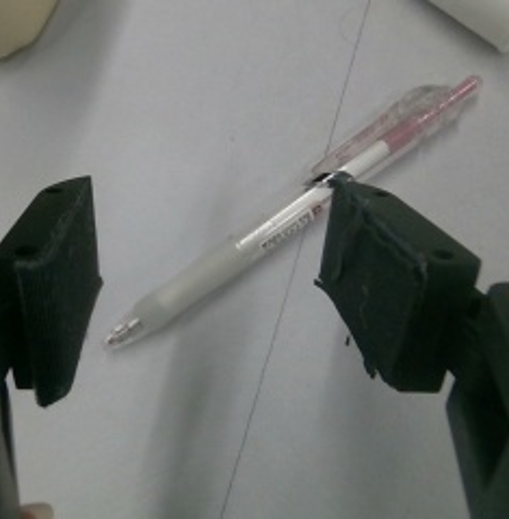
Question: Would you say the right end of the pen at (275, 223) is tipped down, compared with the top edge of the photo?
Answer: no

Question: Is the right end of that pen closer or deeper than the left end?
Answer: deeper

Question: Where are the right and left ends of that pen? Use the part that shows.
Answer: (475, 73) and (109, 348)

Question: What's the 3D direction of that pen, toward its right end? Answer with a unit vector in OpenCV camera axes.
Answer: x=0.79, y=-0.60, z=0.13

